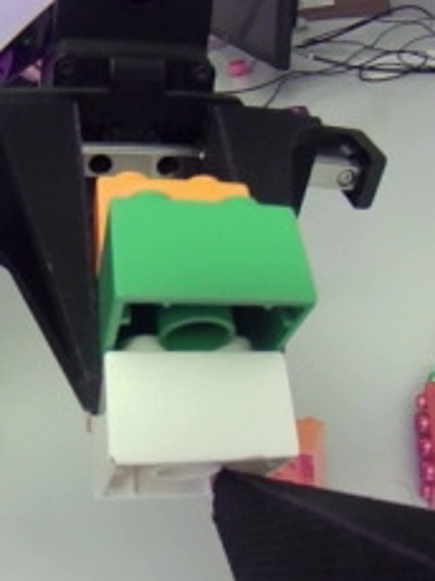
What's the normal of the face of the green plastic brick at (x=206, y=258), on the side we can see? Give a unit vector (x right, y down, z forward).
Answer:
[0.23, -0.53, -0.82]
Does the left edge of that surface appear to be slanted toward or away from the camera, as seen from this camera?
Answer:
toward
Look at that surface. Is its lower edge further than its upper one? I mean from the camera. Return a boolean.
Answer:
false
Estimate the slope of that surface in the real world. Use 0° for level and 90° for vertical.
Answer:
33°
